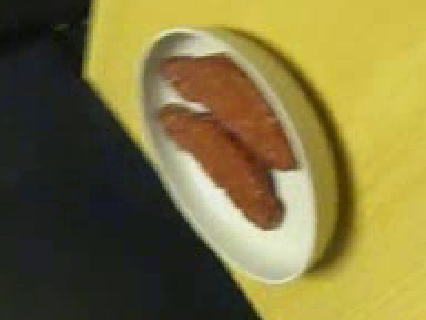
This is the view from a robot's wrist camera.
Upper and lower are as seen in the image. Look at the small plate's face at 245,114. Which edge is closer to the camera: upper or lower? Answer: upper
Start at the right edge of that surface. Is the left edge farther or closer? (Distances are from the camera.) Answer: farther
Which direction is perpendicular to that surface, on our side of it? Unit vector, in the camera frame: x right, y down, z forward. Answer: [-0.86, 0.30, -0.41]
